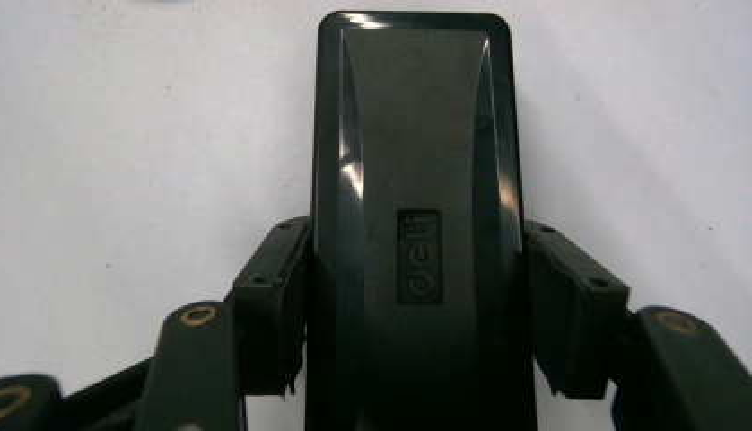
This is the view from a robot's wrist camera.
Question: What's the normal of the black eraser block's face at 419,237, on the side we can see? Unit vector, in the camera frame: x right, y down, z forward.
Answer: [0.02, -0.17, -0.98]

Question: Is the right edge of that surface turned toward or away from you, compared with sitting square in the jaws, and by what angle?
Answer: 0°

